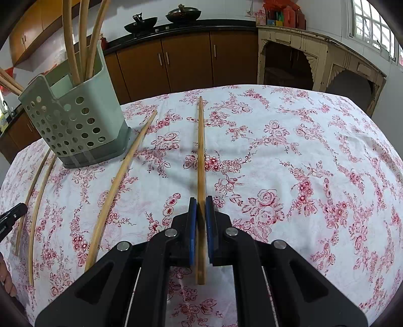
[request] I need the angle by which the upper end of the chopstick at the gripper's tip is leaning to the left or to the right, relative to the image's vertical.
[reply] 0°.
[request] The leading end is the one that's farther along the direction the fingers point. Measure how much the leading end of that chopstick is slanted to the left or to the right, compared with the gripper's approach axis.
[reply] 0°.
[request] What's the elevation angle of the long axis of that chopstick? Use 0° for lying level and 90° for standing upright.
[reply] 1°.
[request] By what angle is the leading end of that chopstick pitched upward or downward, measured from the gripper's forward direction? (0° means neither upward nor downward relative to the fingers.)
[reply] 34° up.
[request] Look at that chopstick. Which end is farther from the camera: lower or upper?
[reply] Upper.
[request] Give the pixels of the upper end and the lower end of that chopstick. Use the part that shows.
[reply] 201,96 and 201,284
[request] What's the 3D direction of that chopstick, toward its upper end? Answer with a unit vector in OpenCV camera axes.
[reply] [0.00, -0.75, 0.66]
